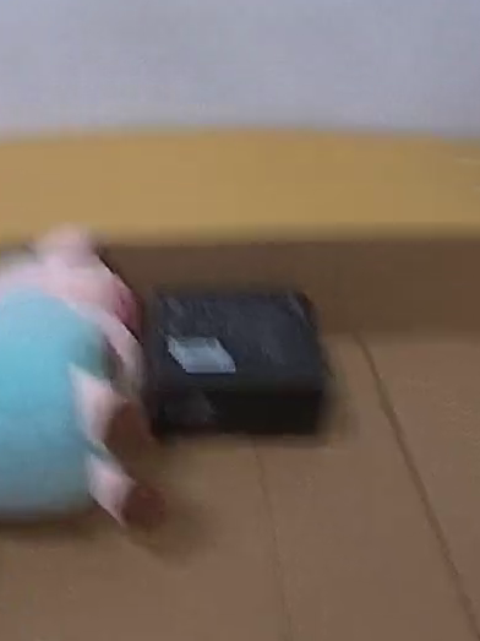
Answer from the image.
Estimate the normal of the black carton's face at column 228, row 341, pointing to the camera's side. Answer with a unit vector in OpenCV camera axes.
[0.05, -0.85, -0.53]
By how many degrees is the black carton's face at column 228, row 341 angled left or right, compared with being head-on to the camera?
4° right
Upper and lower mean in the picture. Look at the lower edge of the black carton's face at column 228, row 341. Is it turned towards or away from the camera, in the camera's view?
Towards
